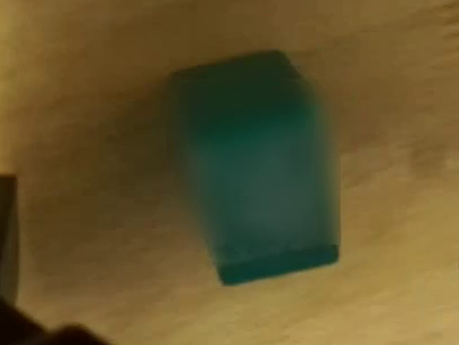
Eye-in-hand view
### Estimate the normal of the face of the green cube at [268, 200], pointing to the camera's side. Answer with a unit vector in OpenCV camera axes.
[0.13, 0.42, -0.90]

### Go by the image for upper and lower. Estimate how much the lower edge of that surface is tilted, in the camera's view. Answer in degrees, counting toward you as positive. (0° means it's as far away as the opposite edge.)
-27

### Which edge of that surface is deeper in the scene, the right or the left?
right

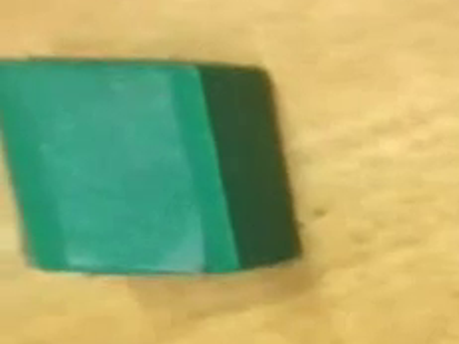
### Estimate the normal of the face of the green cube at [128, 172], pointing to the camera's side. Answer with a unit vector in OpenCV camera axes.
[-0.42, 0.08, -0.90]

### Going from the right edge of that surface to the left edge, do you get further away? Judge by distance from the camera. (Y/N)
Y

